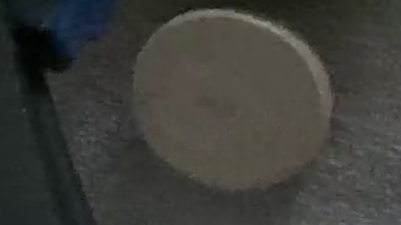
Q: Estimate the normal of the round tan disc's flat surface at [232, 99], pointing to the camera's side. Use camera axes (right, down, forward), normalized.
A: (-0.26, 0.26, -0.93)
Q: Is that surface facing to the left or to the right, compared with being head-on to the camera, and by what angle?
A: to the left by 13 degrees
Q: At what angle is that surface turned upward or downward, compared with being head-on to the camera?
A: downward by 15 degrees
